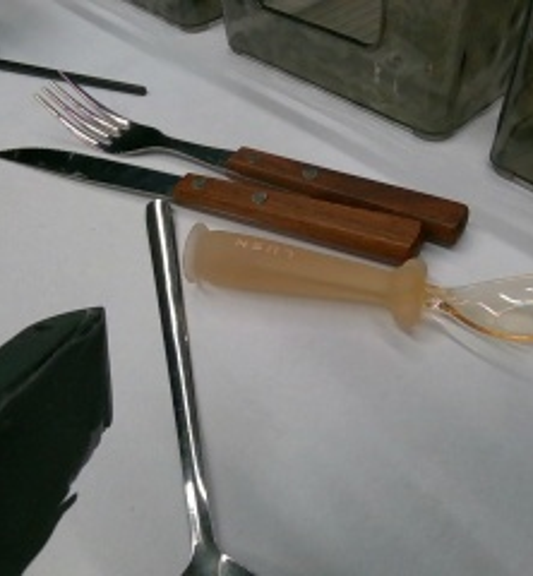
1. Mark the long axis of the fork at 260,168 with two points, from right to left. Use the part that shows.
467,219 and 34,113
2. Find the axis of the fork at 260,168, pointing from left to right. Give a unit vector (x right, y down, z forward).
x=0.83, y=0.30, z=-0.47
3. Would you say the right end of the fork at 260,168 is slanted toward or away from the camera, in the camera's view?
Toward
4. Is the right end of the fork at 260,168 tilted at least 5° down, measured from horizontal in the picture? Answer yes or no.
Yes
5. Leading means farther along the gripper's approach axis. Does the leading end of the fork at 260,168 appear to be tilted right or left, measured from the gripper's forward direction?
Left
